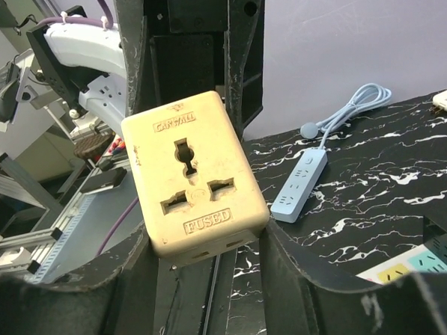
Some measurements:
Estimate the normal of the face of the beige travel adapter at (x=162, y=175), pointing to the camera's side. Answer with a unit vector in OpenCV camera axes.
[0.00, -0.34, -0.94]
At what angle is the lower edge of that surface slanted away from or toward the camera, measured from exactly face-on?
19 degrees toward.
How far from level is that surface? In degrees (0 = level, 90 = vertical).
39 degrees.
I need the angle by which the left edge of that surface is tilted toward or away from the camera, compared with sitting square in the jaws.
1 degree away.
